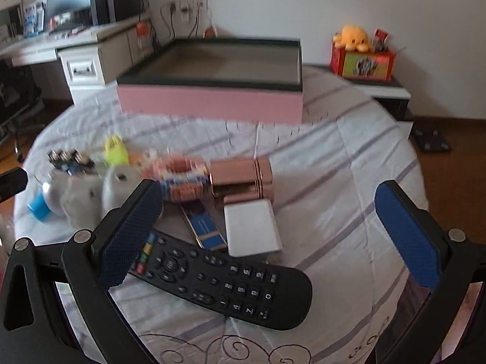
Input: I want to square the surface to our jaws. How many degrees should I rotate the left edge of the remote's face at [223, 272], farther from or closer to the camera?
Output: Turn it closer to the camera by 6 degrees.
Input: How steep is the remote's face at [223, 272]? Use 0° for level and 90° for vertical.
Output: 17 degrees.
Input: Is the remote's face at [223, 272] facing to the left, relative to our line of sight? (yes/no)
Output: Yes.
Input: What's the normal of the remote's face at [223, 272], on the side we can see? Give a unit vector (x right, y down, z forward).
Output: x=-0.18, y=-0.48, z=-0.86
